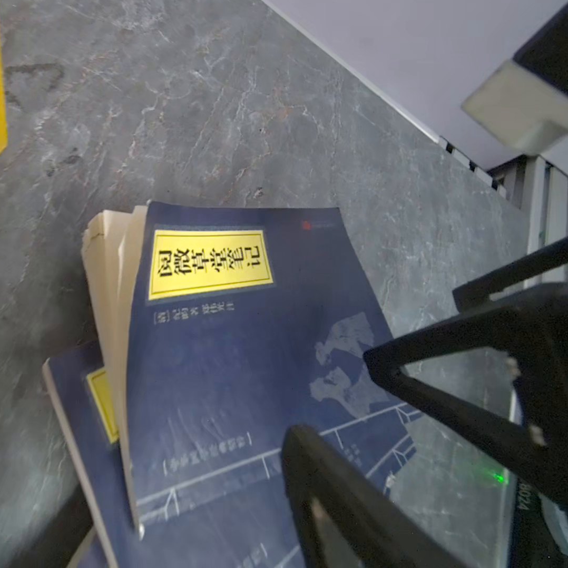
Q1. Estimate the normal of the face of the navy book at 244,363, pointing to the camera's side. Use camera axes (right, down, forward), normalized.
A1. x=0.68, y=-0.24, z=-0.69

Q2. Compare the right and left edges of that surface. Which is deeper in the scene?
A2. right

